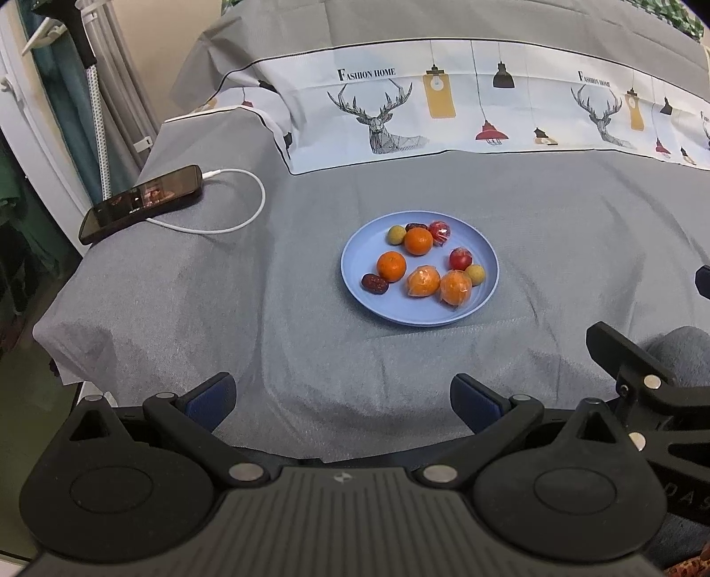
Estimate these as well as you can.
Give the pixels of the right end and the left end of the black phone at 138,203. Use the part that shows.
203,178 and 76,233
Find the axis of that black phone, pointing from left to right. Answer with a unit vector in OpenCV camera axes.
x=0.90, y=-0.34, z=0.29
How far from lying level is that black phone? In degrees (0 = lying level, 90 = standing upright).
7 deg.
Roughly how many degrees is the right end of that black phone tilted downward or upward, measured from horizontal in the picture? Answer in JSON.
{"direction": "up", "degrees": 24}
